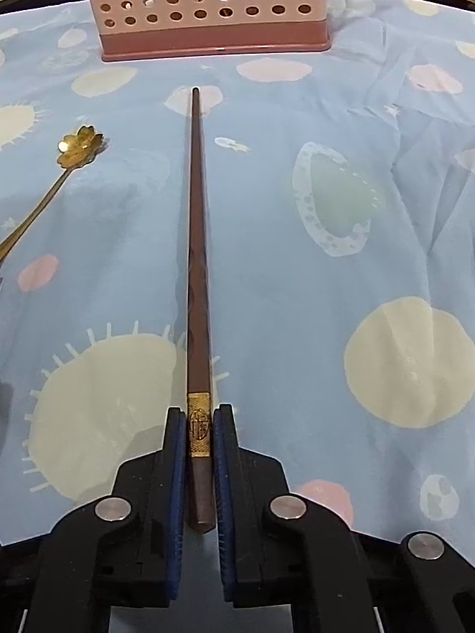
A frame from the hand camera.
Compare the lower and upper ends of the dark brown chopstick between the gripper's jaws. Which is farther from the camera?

upper

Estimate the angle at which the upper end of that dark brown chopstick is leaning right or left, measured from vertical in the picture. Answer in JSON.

{"direction": "left", "degrees": 1}

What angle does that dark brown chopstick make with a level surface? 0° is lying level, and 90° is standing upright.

2 degrees

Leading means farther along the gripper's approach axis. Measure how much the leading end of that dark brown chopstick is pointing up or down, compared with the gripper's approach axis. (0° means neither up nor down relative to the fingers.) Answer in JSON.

{"direction": "up", "degrees": 37}

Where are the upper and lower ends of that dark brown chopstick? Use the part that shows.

195,87 and 201,533

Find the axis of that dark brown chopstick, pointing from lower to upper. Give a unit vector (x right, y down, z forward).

[-0.07, -0.79, 0.61]

